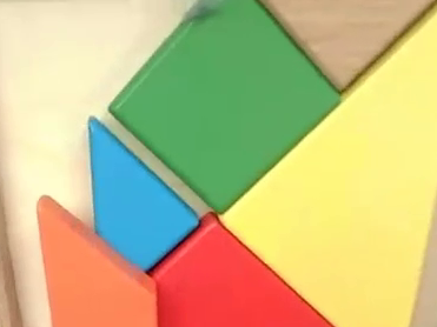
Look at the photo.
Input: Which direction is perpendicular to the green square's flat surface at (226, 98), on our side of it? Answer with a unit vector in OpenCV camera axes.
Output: x=0.13, y=0.23, z=-0.96
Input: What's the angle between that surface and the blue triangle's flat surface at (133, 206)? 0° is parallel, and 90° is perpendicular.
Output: 4 deg
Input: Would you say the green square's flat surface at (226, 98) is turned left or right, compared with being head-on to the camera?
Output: right
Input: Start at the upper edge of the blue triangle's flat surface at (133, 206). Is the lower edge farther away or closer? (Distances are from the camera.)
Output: farther away
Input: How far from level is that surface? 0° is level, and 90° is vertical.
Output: 1 deg
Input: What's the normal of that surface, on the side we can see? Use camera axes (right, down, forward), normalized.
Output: x=0.06, y=0.24, z=-0.97
